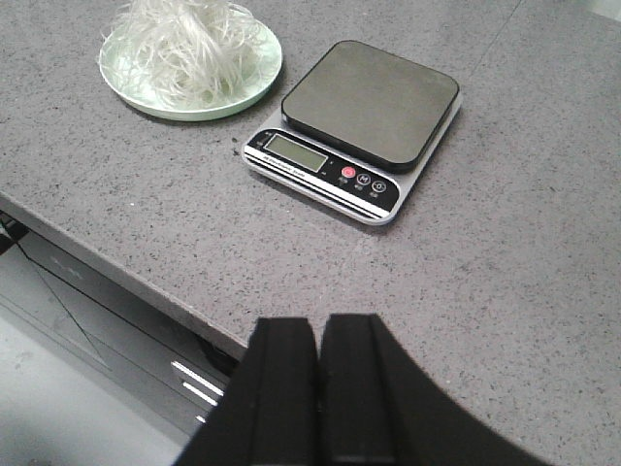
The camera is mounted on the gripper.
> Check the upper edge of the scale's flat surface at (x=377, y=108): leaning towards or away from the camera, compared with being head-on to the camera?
Away.
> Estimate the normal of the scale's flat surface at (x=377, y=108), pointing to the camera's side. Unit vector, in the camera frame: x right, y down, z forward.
(0.07, -0.57, -0.82)
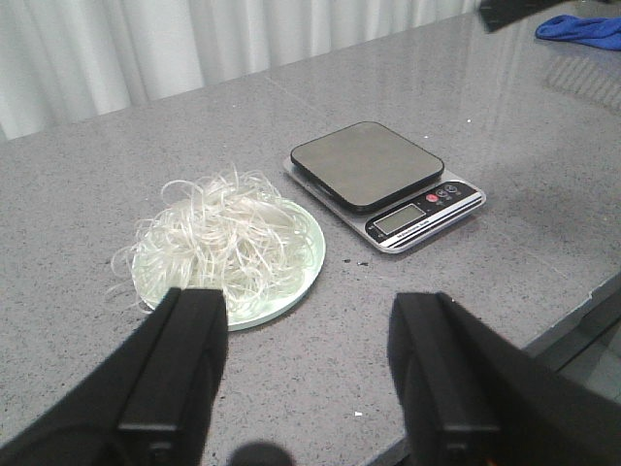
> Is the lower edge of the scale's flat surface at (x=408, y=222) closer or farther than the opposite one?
Closer.
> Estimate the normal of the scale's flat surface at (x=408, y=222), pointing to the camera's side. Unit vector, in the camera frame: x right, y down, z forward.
(0.04, -0.68, -0.73)
